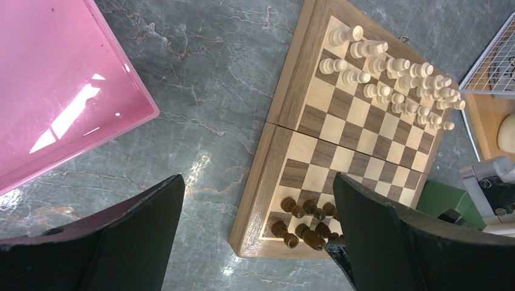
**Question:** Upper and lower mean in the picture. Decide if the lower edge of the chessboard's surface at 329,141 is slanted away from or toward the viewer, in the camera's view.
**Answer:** away

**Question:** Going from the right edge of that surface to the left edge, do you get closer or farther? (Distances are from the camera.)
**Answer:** closer

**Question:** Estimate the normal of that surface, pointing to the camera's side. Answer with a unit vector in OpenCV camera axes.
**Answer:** (0.44, 0.21, -0.87)

